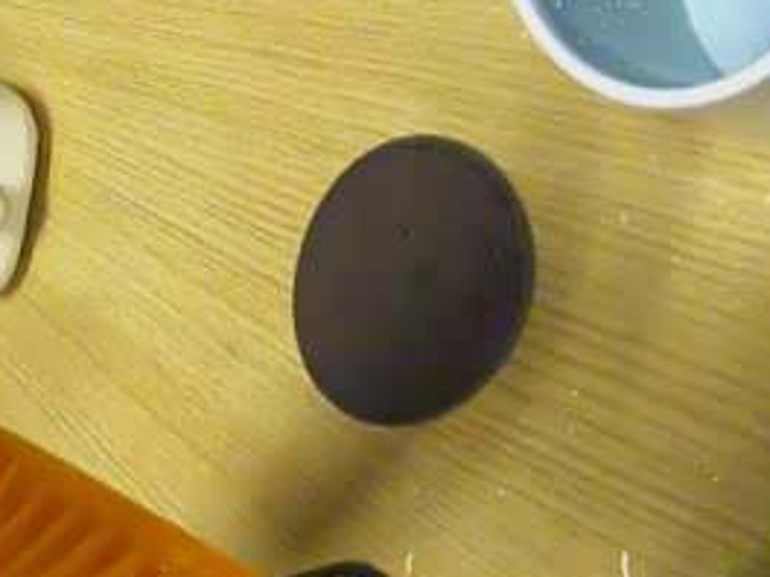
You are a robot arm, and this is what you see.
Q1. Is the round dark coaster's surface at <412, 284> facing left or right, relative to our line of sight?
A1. Left

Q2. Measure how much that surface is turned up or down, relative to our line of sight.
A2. Up by 2 degrees

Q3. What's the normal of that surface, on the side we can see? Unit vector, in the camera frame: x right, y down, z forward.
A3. [-0.61, -0.03, -0.79]

